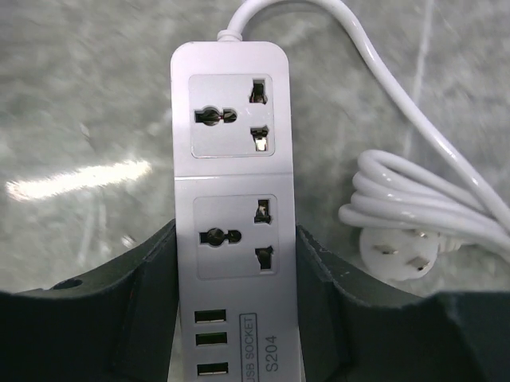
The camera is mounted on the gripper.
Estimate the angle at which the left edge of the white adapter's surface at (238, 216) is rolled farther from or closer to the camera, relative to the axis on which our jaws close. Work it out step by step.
Normal (right, down, forward): [0.15, -0.02, -0.99]
Line between the fingertips: [1.00, 0.01, 0.00]
Result: closer by 9°

